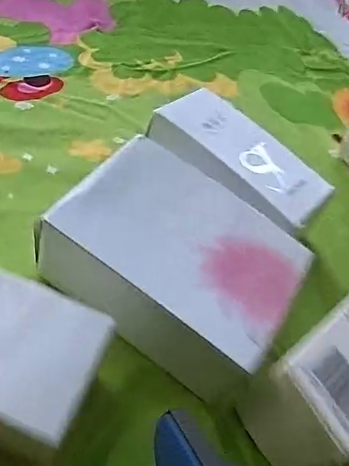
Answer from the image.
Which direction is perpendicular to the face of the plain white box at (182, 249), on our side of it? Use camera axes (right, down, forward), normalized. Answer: (0.30, -0.60, -0.74)
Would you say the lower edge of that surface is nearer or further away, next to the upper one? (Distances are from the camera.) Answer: Nearer.
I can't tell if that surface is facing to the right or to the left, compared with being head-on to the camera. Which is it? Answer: Right.
